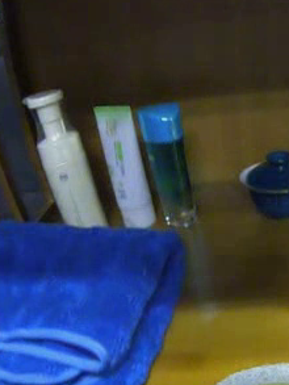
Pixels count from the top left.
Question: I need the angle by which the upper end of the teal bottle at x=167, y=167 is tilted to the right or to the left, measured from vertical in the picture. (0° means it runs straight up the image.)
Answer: left by 11 degrees

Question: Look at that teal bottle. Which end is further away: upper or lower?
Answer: lower

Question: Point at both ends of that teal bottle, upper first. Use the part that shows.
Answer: x=156, y=104 and x=181, y=230

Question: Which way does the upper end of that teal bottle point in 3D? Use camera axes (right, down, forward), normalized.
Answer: [-0.20, -0.86, -0.47]

